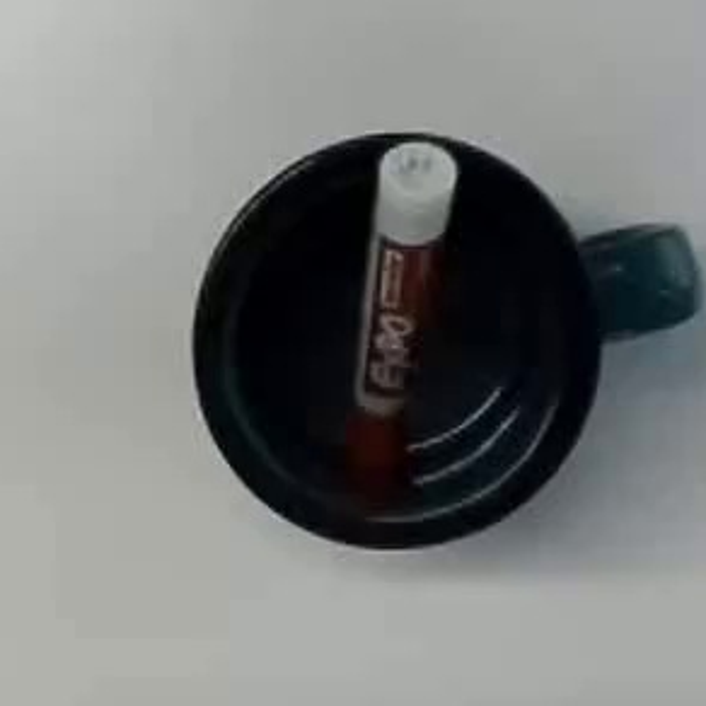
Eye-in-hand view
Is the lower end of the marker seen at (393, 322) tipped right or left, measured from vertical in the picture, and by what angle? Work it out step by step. Ends: lower (366, 498); upper (421, 140)
Result: left by 9 degrees
